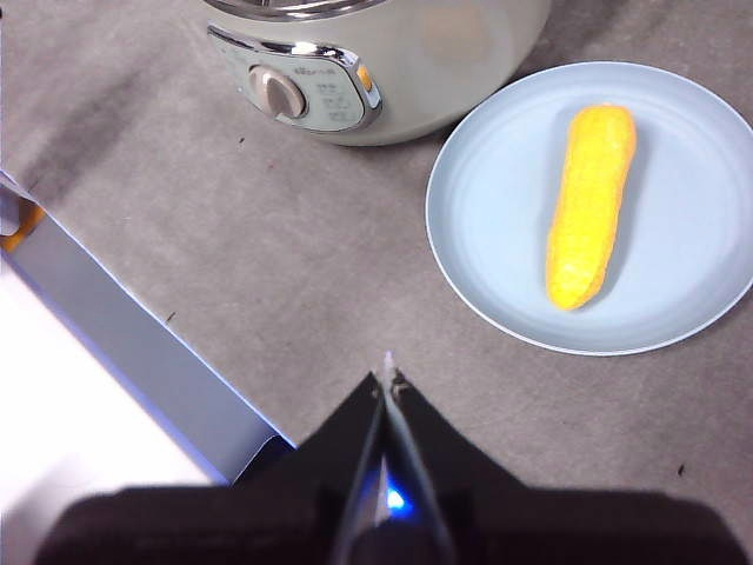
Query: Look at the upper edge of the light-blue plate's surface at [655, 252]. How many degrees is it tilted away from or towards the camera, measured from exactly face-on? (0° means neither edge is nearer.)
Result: 23 degrees away from the camera
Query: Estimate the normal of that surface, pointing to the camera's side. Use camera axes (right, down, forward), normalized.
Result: x=-0.27, y=-0.34, z=-0.90
